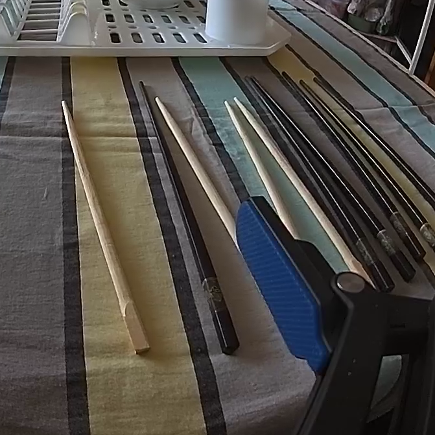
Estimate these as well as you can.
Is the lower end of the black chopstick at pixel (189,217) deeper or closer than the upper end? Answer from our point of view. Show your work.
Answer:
Ends: lower (232,353); upper (141,81)
Axis, upper to lower (right, down, forward): [0.31, 0.74, -0.60]
Result: closer
